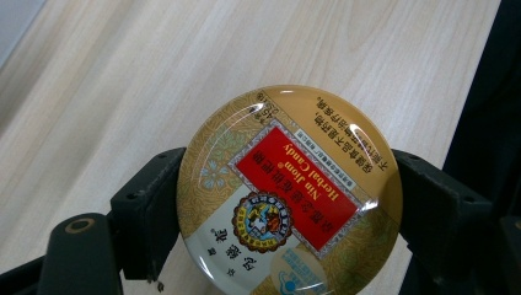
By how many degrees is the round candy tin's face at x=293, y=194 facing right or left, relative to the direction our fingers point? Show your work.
Normal (right, down, forward): [0.00, -0.05, -1.00]
Fingers: [0.00, -0.30, 0.95]
Result: 0°
